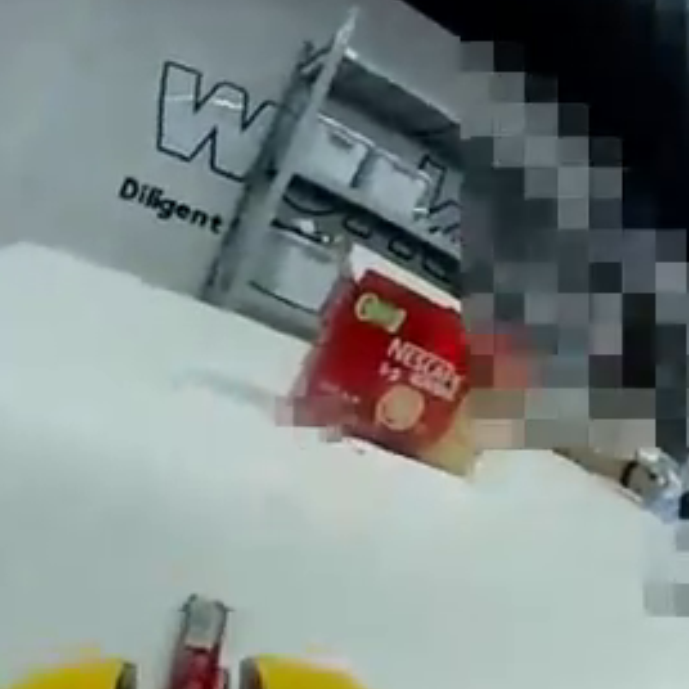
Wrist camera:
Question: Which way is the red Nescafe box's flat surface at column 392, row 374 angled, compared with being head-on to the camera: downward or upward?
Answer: downward

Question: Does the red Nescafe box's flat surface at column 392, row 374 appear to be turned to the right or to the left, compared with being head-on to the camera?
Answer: to the right

